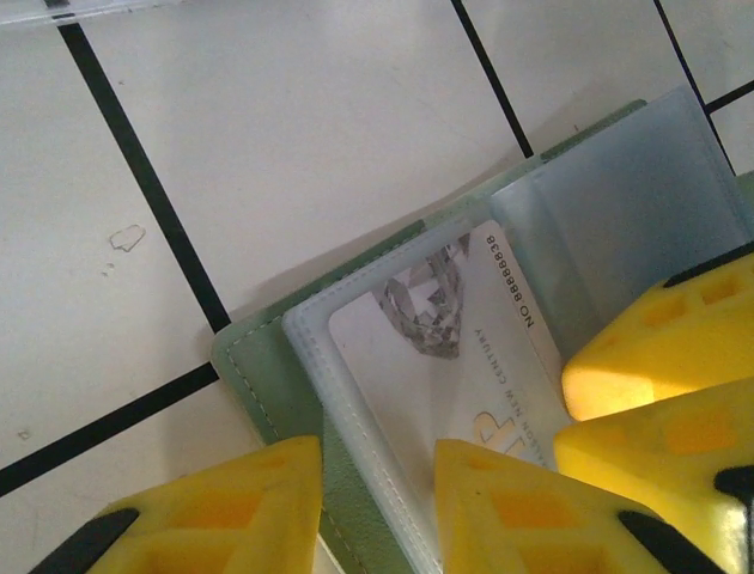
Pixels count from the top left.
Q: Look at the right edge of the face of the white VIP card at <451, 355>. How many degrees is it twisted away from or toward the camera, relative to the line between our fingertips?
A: 26 deg away from the camera
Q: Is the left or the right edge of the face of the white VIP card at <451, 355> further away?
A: The right edge
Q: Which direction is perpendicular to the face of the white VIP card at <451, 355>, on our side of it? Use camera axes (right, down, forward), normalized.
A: x=0.45, y=-0.20, z=-0.87
